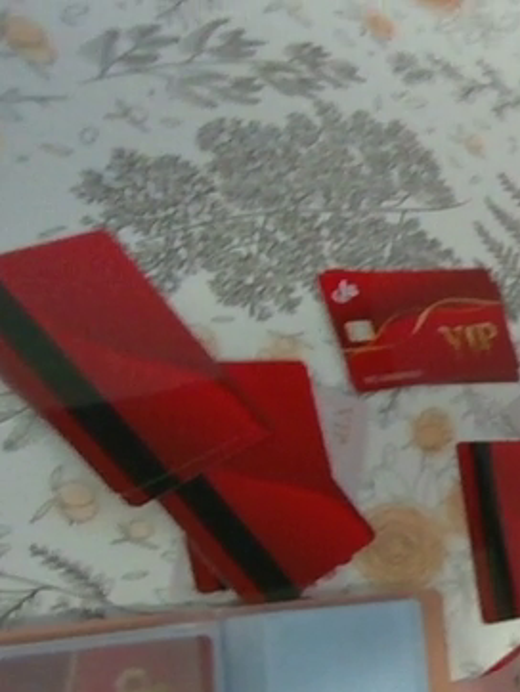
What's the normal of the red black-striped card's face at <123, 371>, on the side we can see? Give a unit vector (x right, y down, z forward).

[0.30, -0.37, -0.88]

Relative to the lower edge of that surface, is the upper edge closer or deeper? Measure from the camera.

deeper

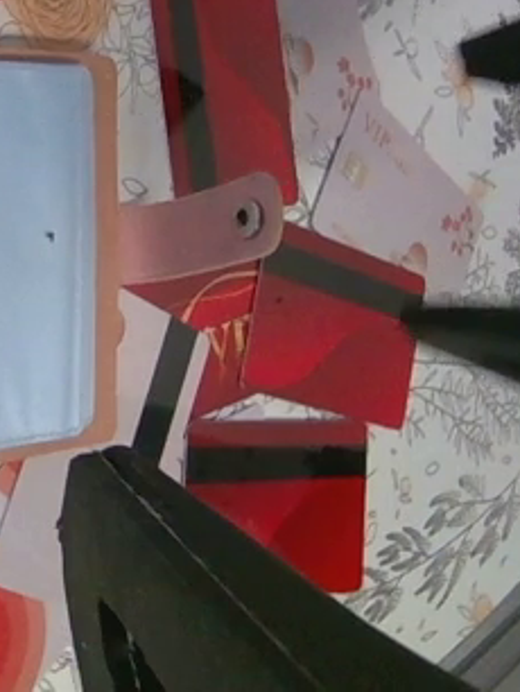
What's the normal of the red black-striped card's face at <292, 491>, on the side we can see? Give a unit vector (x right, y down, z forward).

[0.79, 0.10, -0.60]

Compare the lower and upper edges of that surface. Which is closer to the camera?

the upper edge

